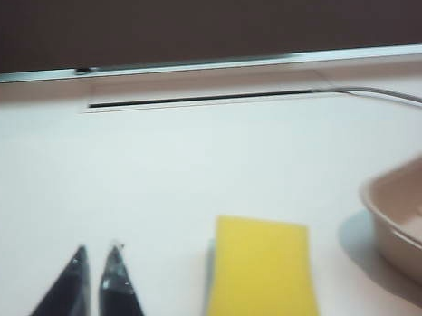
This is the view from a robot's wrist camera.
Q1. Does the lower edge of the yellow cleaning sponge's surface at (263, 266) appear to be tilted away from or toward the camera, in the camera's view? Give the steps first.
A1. Normal (right, down, forward): (-0.01, -0.86, -0.51)
Result: toward

